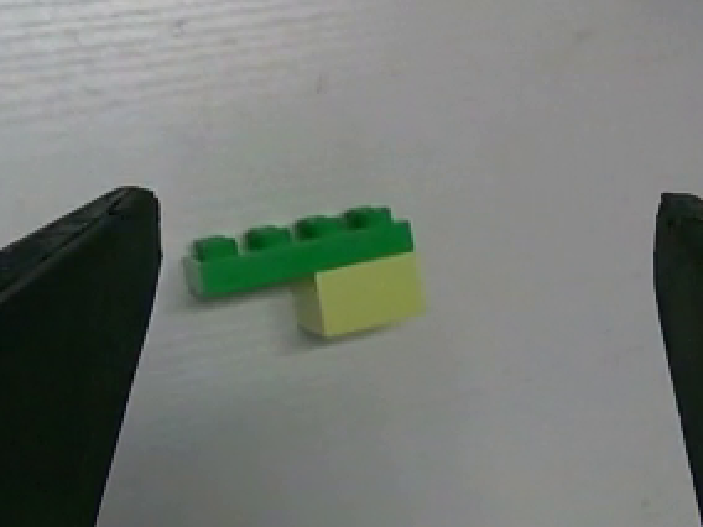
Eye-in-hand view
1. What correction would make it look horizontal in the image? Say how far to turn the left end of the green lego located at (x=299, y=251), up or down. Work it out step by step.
Ends: left (x=186, y=278); right (x=409, y=224)
Result: Turn it 14 degrees up
